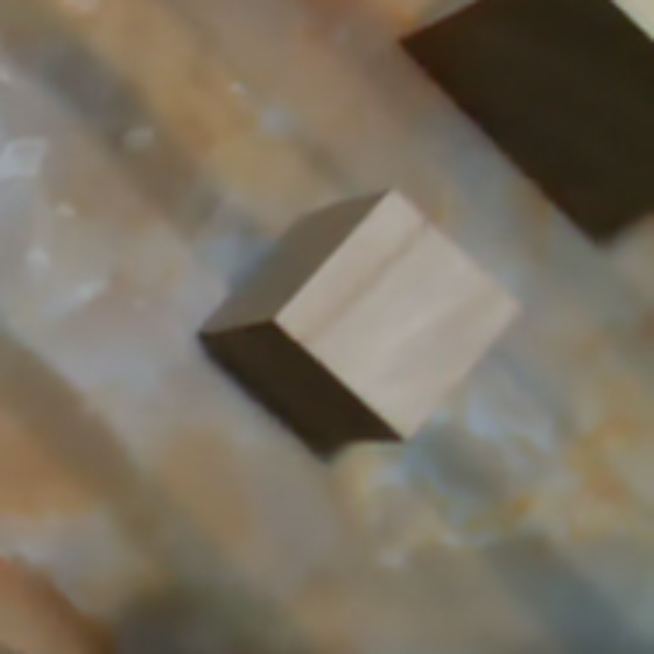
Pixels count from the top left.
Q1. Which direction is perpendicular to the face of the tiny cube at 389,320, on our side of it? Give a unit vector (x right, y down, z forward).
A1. (0.44, -0.11, -0.89)

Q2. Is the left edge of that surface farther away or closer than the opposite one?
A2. closer

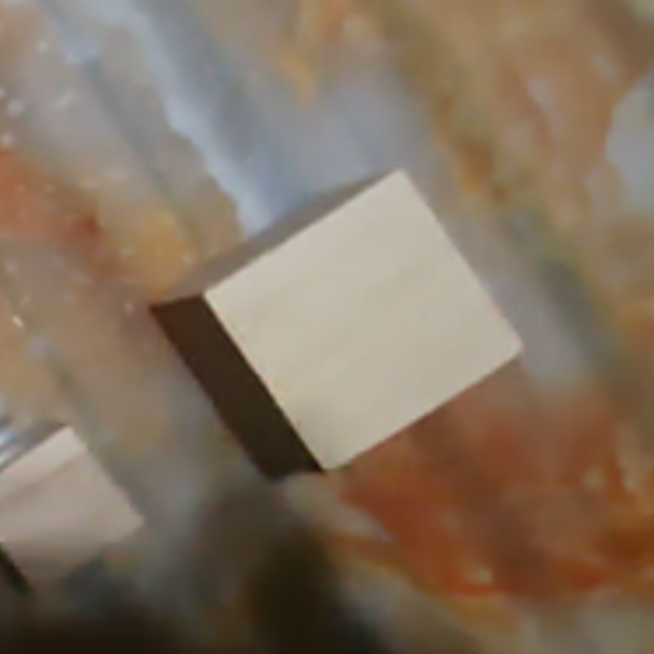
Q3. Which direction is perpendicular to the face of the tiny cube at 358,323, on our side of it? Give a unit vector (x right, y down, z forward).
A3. (0.35, -0.03, -0.94)

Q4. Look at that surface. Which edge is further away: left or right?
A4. the right edge

